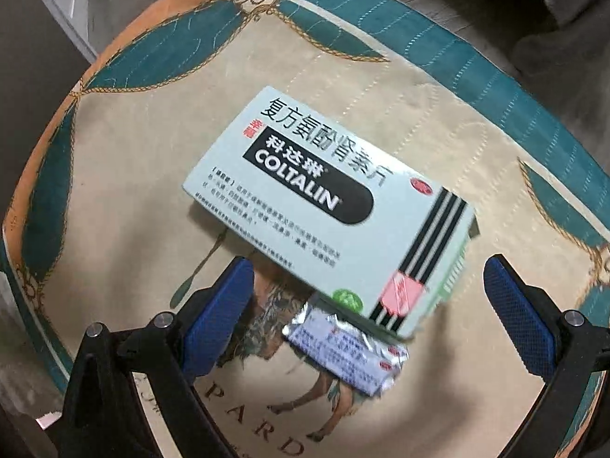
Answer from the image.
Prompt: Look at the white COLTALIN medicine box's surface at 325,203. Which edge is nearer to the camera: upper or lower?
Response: Lower.

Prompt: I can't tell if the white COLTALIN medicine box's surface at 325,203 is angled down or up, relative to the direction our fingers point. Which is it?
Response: Up.

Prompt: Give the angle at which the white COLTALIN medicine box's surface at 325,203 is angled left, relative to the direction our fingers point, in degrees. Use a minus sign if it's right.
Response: -11

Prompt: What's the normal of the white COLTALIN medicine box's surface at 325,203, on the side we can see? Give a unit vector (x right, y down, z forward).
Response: (-0.06, -0.21, -0.98)

